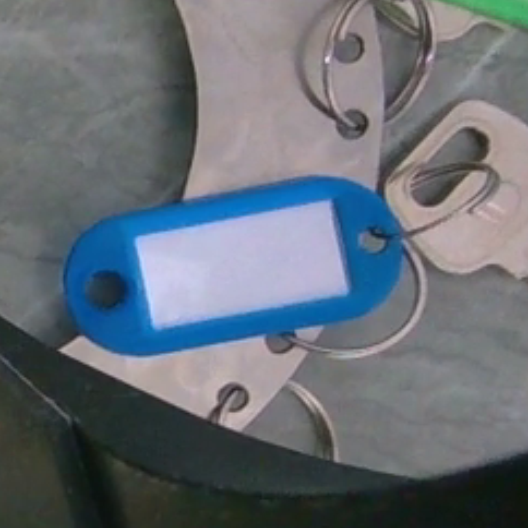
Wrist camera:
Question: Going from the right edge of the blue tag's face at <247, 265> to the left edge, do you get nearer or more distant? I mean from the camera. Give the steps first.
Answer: Normal (right, down, forward): [0.42, 0.04, -0.91]
Result: nearer

